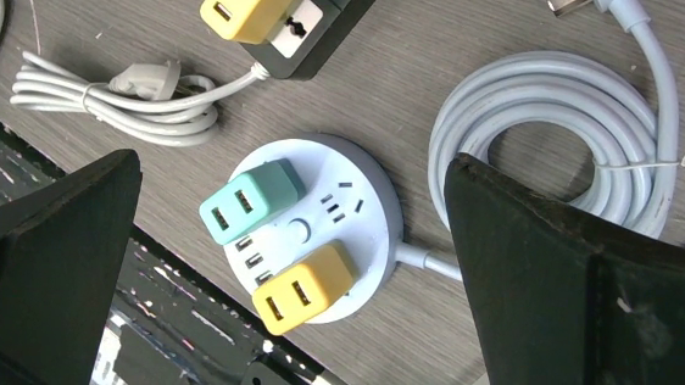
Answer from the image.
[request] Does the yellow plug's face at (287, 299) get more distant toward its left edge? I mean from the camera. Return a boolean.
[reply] true
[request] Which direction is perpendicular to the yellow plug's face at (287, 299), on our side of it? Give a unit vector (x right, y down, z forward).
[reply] (-0.37, 0.18, -0.91)
